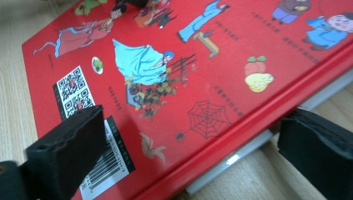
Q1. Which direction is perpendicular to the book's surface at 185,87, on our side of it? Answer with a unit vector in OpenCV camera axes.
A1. x=-0.27, y=-0.37, z=-0.89

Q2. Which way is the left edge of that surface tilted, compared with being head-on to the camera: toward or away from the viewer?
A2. away from the viewer

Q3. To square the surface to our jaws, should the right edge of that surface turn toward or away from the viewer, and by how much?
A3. turn it 16 deg away from the viewer

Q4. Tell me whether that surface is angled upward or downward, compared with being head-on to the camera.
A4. upward

